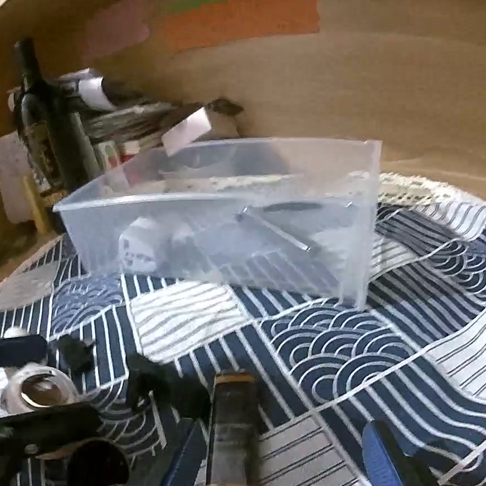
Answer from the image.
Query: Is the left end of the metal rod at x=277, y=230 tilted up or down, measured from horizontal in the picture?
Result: Up.
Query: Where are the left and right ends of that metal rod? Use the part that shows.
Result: x=243, y=208 and x=310, y=252
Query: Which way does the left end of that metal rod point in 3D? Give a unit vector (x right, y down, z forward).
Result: [-0.84, -0.54, 0.02]
